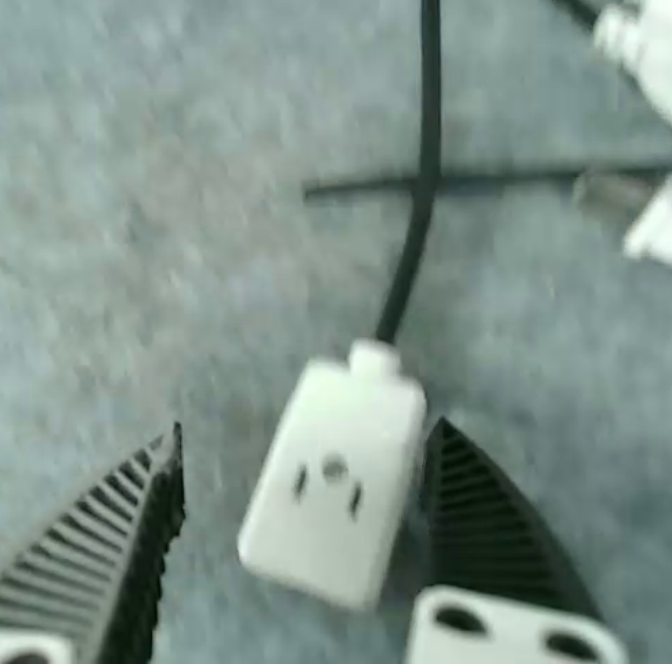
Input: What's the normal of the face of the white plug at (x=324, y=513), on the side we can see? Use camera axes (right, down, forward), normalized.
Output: x=-0.13, y=-0.29, z=-0.95
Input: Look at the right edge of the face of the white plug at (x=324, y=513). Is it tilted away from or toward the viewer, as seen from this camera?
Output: toward
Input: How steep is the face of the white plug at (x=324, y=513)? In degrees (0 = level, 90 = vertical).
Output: 3 degrees
